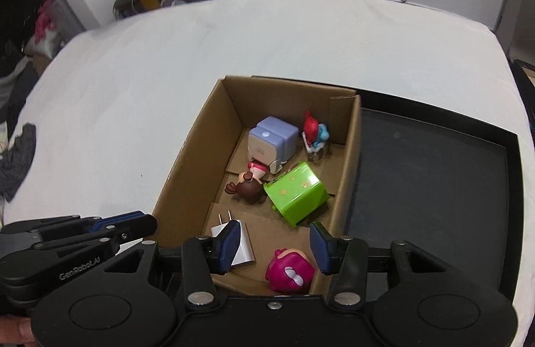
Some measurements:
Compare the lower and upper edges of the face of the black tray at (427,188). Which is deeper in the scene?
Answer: upper
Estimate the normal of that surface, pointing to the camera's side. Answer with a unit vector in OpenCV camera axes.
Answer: (-0.23, -0.40, -0.89)
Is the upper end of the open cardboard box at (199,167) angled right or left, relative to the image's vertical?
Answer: right
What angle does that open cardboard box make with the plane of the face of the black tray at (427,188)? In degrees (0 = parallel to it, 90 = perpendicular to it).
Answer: 2°
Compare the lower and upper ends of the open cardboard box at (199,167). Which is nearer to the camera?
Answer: lower
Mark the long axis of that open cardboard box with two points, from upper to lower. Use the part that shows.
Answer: (235,87) and (170,249)
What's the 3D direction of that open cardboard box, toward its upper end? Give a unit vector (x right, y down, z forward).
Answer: (0.30, -0.91, 0.29)
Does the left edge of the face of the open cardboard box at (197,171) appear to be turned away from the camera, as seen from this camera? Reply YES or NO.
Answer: NO
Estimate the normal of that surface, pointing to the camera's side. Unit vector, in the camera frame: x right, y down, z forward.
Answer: (0.92, 0.18, -0.35)
